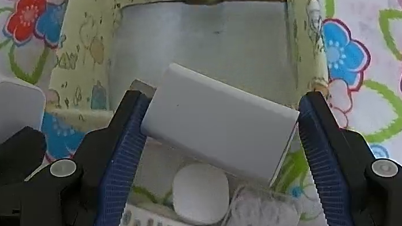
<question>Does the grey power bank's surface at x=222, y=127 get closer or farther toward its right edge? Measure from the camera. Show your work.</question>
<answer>Normal (right, down, forward): [-0.23, -0.07, -0.97]
Result: Closer</answer>
